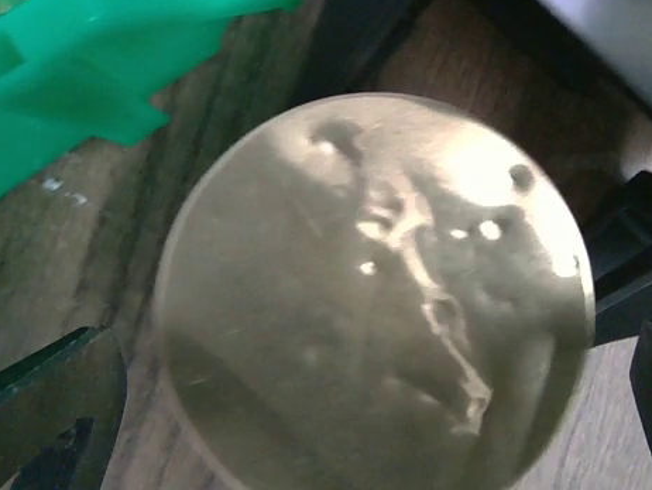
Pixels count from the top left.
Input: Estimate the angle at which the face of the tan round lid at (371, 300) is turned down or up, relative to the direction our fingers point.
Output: 32 deg up
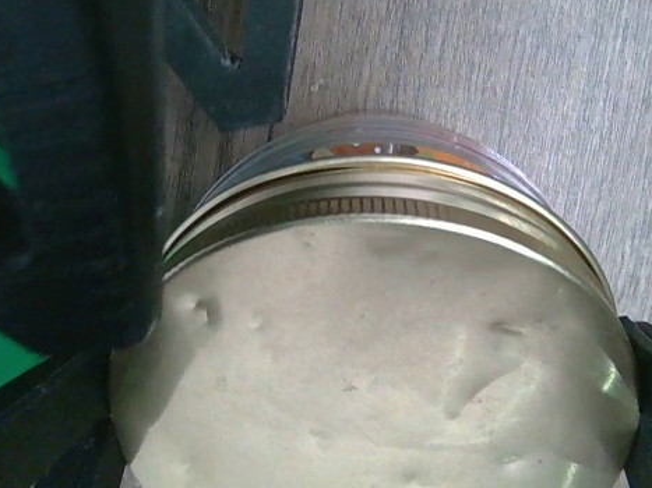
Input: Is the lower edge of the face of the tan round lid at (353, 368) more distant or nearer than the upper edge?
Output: More distant
